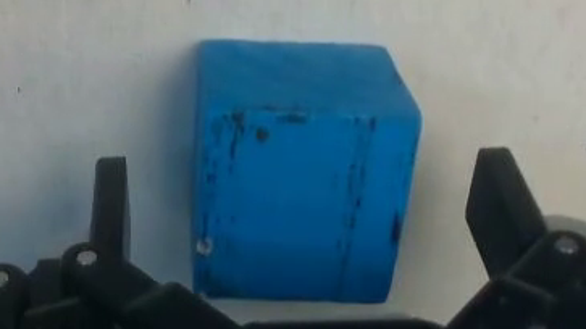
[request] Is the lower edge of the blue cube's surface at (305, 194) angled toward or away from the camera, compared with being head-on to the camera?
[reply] away
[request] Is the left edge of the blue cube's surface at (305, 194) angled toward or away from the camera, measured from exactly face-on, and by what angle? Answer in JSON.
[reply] {"direction": "toward", "degrees": 7}
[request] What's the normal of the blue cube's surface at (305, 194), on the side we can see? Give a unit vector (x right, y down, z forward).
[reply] [0.10, 0.40, -0.91]
